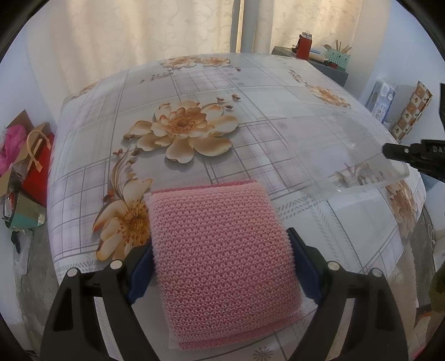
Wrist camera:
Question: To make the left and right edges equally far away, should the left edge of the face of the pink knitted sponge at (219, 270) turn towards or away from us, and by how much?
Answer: Turn it 7° away from us

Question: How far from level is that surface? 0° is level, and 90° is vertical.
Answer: 7°

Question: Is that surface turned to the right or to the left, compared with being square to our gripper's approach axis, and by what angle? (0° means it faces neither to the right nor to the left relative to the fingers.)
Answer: 10° to the right

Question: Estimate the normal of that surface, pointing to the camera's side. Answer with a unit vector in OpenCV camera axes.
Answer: (0.14, -0.48, -0.86)

